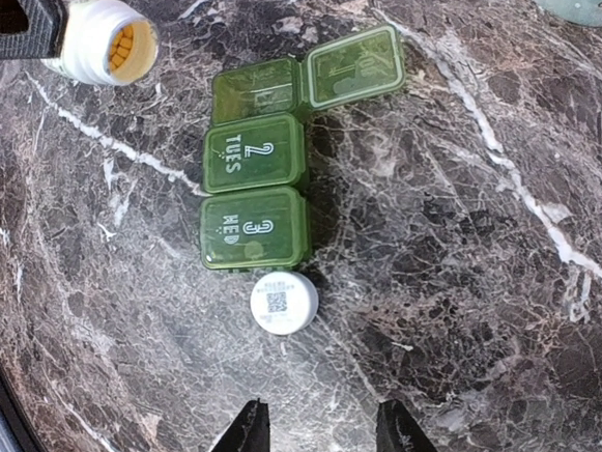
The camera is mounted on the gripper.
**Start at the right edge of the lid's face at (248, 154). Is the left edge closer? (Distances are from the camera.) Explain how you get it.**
Normal (right, down, forward): (-0.27, -0.11, -0.96)
Result: no

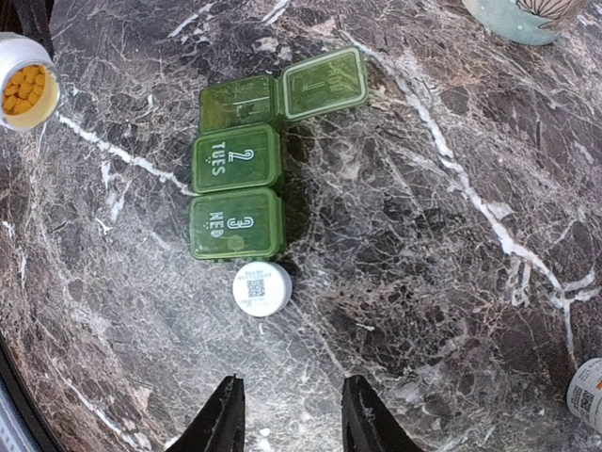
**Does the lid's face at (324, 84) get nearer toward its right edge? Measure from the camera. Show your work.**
Normal (right, down, forward): (-0.48, -0.01, -0.88)
Result: yes

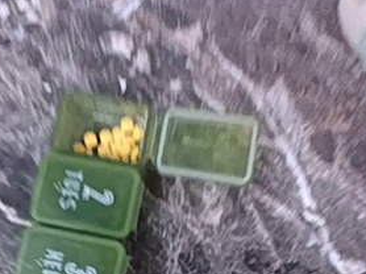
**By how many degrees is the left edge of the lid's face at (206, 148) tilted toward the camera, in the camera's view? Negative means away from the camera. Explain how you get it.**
Normal (right, down, forward): (-0.14, -0.31, -0.94)
Result: -6

